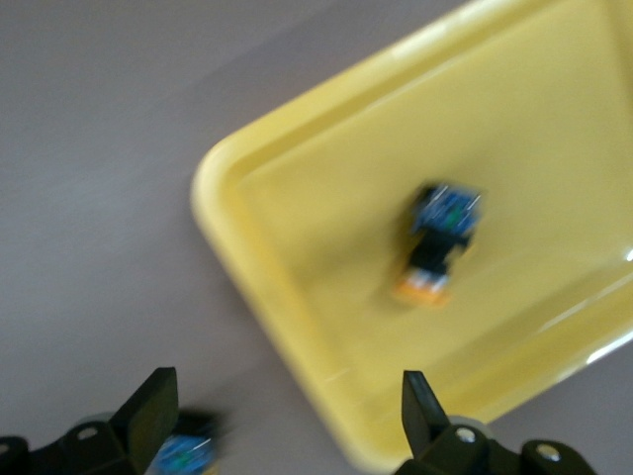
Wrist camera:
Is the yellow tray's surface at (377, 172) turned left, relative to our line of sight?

No.

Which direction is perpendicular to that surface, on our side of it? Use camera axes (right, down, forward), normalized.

[0.13, 0.19, -0.97]

